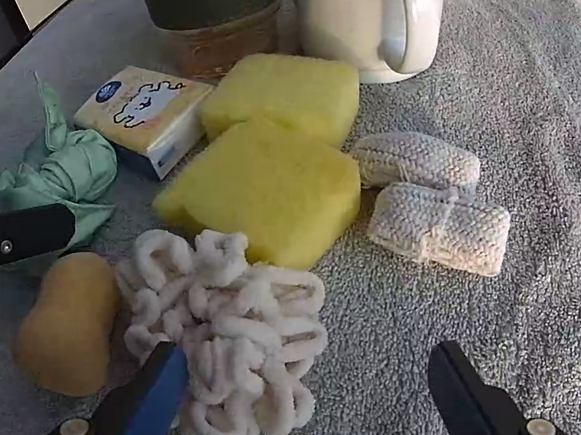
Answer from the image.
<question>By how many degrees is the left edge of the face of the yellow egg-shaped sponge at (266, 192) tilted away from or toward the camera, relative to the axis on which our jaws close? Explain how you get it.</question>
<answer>Normal (right, down, forward): [-0.14, -0.57, -0.81]
Line between the fingertips: [1.00, 0.00, -0.03]
Result: Away from the camera by 6 degrees.</answer>
